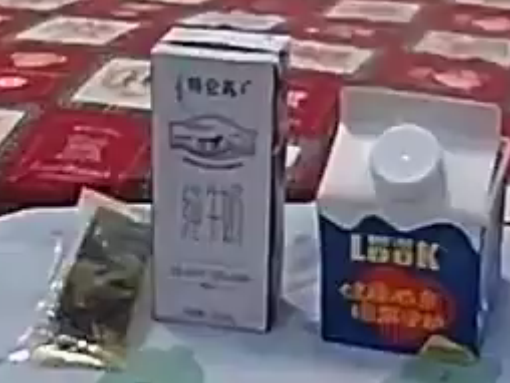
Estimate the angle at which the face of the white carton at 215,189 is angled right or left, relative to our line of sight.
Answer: 13 deg left.
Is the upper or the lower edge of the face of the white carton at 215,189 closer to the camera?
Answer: Upper.
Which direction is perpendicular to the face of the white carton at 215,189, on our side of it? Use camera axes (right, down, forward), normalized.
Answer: [-0.18, 0.37, -0.91]
